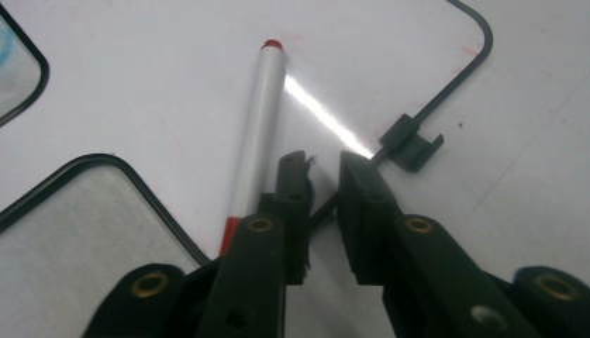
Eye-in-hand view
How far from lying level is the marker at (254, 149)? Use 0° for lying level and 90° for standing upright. 0 deg.
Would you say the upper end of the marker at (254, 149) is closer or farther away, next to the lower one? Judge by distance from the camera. Farther away.
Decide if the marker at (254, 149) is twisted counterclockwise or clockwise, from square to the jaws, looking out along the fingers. CW.
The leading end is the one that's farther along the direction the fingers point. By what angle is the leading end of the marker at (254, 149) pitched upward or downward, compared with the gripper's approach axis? Up by 55 deg.
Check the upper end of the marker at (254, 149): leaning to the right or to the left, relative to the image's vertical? Right.
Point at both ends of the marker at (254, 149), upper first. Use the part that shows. (279, 41) and (230, 255)
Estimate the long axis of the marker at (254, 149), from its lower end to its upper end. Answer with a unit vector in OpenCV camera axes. x=0.17, y=-0.94, z=0.29
